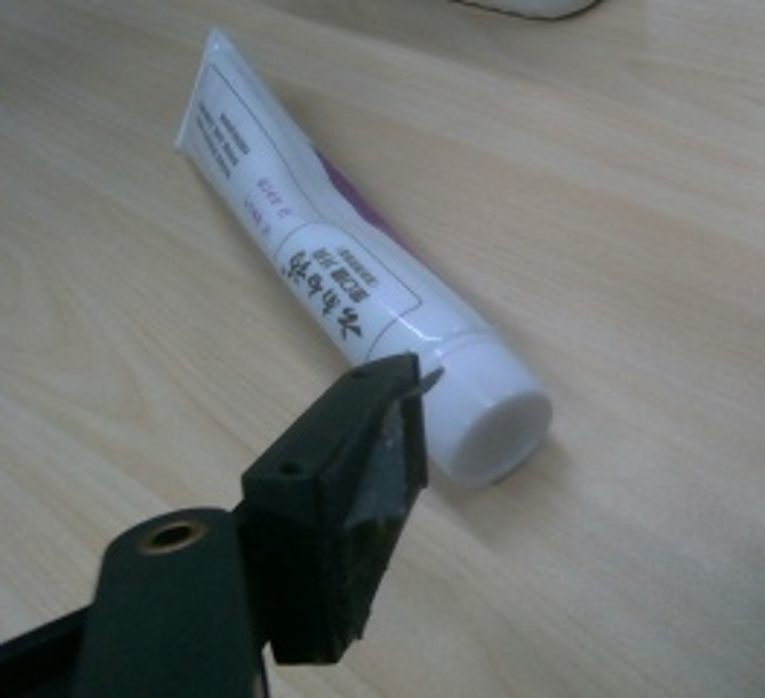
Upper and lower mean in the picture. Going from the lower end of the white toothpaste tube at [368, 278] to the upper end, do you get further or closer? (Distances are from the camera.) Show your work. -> Ends: upper [166, 61]; lower [530, 452]
Axis, lower to upper (right, down, forward): x=-0.47, y=-0.57, z=0.67
Result: Further.
